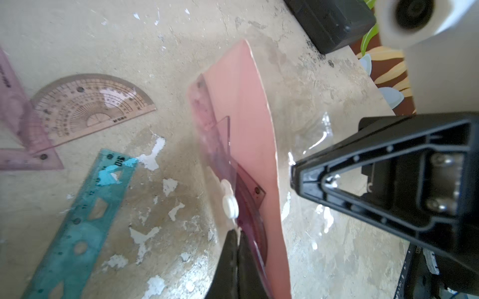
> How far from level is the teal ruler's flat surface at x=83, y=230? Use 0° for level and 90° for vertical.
1 degree.
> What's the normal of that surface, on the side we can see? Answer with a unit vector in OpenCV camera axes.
x=0.42, y=-0.31, z=-0.85
